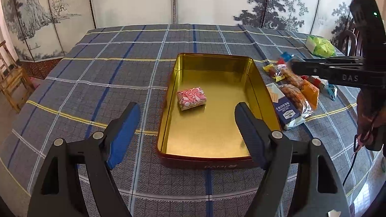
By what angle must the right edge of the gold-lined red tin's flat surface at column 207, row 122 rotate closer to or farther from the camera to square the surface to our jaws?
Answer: turn it closer to the camera by 1 degree
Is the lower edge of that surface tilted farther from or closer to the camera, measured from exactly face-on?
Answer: closer to the camera
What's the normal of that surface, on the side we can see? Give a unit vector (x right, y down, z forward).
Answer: x=0.05, y=-0.62, z=-0.79
